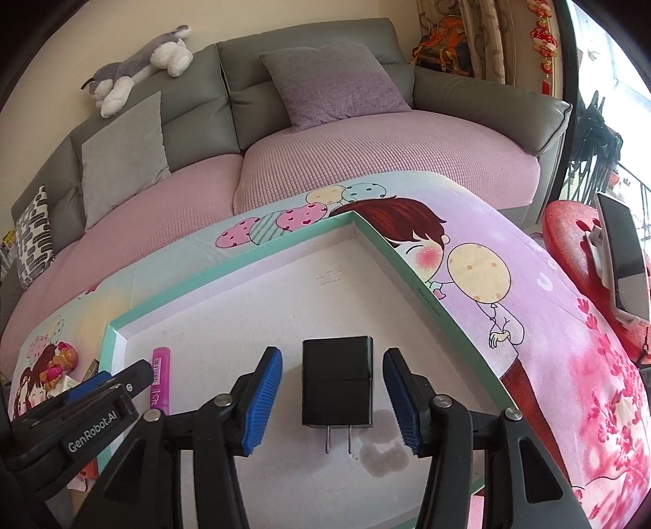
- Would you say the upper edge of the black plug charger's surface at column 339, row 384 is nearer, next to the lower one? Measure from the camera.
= No
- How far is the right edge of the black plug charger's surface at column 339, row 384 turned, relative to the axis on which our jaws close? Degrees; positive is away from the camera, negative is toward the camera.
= -8
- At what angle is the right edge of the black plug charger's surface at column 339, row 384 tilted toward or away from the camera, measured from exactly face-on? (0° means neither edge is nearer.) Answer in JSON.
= {"direction": "toward", "degrees": 6}
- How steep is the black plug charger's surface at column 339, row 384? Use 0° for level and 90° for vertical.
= 9°
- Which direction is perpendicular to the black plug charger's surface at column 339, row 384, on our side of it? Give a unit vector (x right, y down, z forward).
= x=-0.16, y=-0.59, z=-0.79
